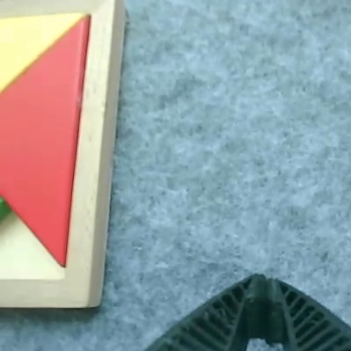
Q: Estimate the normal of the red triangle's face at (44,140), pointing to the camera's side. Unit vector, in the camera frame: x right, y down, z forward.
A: (-0.32, -0.26, -0.91)
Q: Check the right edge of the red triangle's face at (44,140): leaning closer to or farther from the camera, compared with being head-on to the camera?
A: Closer.
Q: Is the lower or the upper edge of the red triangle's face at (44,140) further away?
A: Upper.
